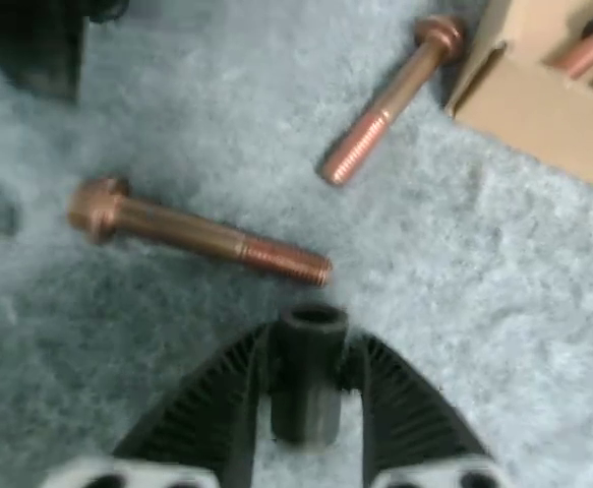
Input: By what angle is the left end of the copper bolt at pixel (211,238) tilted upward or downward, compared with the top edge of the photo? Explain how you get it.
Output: Ends: left (72,198); right (330,273)
Result: 16 degrees up
